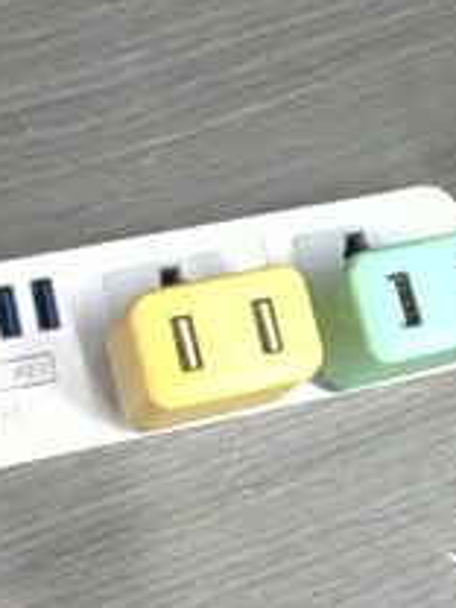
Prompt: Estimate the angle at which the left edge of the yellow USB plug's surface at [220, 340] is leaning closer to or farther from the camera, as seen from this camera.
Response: 12 deg closer

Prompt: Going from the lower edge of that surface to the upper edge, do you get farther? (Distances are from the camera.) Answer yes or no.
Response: yes

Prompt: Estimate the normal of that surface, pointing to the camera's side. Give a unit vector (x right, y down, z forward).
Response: [0.22, -0.21, -0.95]

